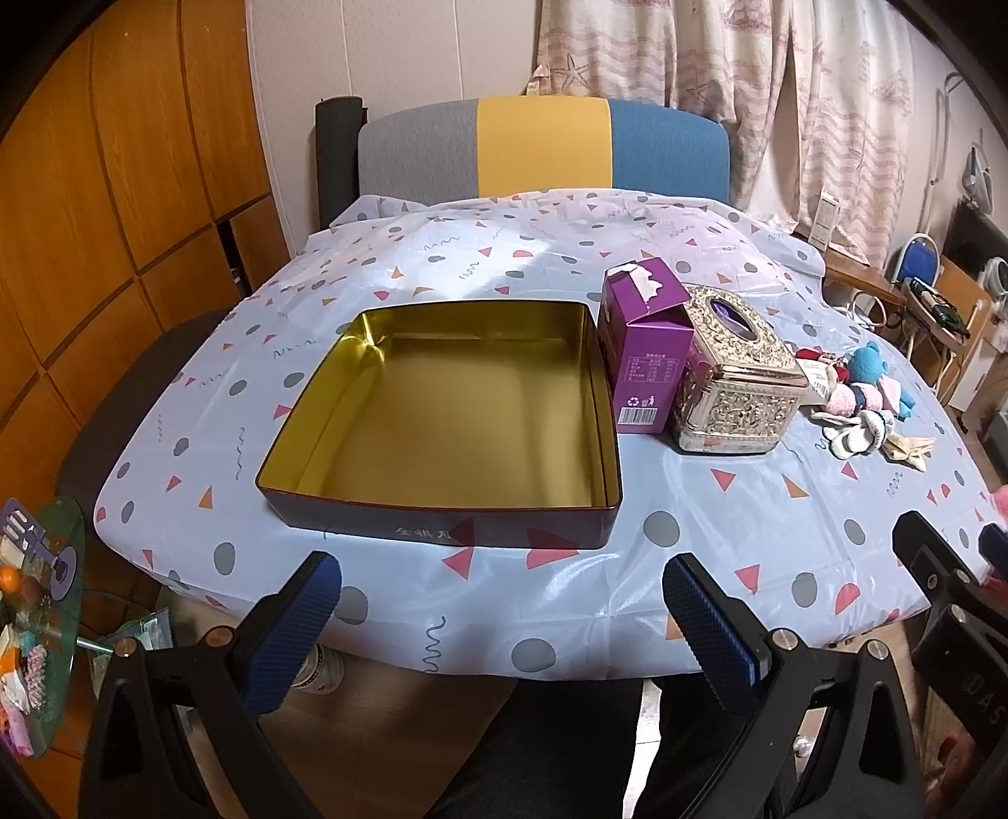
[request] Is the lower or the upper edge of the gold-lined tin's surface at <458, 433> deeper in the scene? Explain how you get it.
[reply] Normal (right, down, forward): x=-0.05, y=-0.73, z=-0.68
Result: upper
